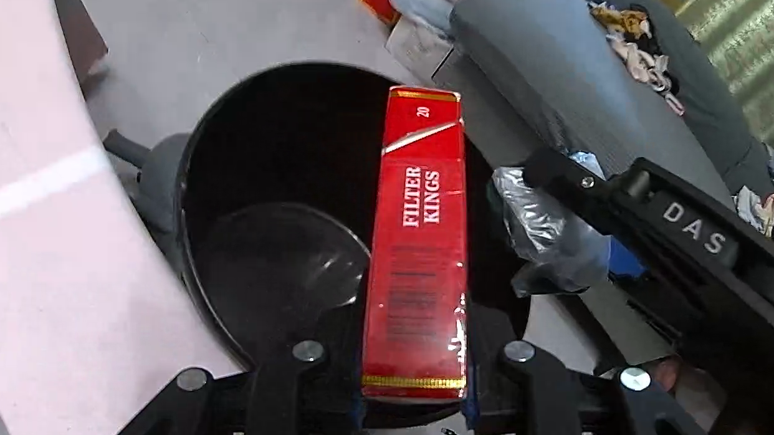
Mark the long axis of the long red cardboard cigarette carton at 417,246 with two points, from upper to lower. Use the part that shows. 422,87 and 412,403
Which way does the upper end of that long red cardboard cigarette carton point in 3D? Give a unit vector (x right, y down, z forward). x=0.06, y=-0.90, z=0.43
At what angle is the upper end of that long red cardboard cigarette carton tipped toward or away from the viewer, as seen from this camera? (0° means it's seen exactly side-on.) Away by 25°.
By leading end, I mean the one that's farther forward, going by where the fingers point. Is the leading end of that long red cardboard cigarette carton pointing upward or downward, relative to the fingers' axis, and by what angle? Up by 45°.
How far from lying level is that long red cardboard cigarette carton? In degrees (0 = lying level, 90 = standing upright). 5°.
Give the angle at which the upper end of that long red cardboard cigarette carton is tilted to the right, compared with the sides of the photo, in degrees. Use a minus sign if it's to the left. 2
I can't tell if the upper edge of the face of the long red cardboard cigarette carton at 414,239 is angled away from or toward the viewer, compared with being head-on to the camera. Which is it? Away.
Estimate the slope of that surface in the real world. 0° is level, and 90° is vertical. 29°.
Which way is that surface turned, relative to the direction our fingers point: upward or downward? Up.
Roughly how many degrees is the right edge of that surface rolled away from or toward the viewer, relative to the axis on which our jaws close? 0°.
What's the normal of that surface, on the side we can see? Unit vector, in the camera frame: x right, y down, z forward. x=-0.04, y=-0.43, z=-0.90
